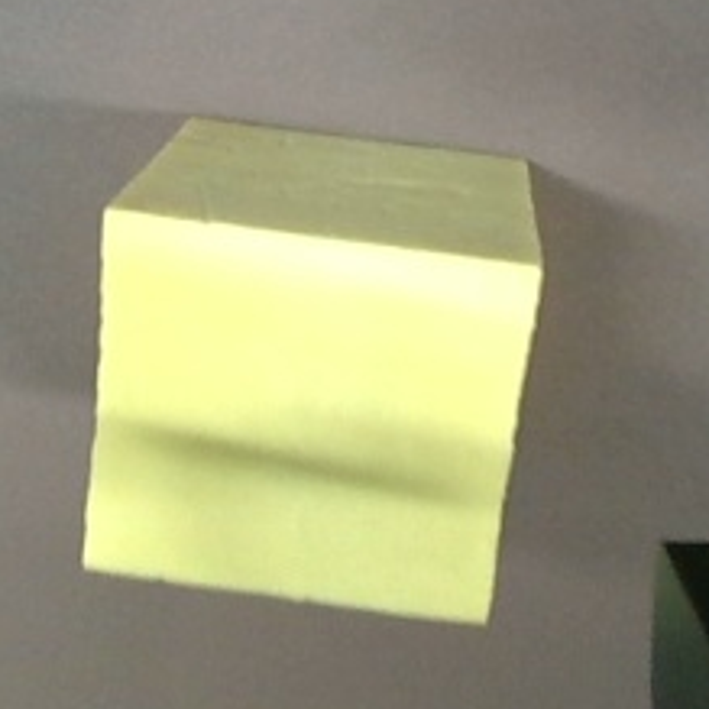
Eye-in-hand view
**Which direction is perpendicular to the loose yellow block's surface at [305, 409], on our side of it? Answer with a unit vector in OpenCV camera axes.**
[-0.10, 0.39, -0.92]

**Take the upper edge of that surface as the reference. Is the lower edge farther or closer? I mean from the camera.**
Farther

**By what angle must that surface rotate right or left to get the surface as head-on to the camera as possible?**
Turn it 9° right

